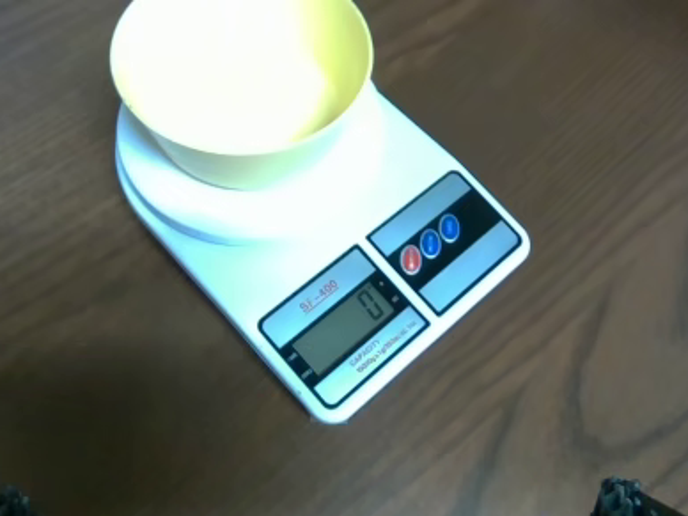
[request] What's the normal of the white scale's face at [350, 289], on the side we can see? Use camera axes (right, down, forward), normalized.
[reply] x=0.14, y=-0.41, z=-0.90
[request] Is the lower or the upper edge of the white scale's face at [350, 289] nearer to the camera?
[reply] Lower.
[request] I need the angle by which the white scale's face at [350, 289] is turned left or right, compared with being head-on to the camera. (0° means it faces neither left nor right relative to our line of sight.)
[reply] 9° right.
